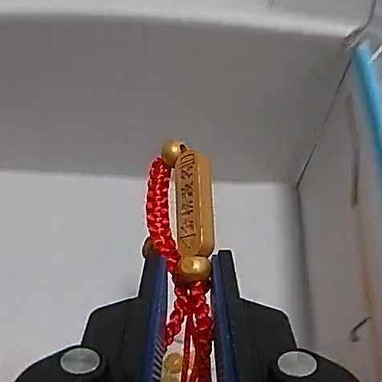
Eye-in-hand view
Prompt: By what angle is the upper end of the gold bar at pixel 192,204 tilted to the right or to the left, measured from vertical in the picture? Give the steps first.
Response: Ends: upper 191,150; lower 193,257
Result: To the left by 1°

